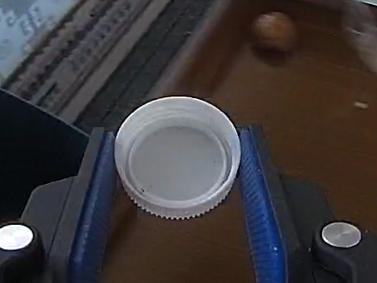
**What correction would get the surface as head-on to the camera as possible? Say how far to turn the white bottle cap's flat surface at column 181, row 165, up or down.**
turn it down by 12 deg

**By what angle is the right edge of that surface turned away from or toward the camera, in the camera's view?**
toward by 5 deg

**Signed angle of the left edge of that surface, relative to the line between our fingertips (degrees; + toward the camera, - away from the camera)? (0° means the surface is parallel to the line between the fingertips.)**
-5

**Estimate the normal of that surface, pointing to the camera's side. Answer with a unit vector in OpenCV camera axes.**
x=-0.07, y=-0.24, z=-0.97

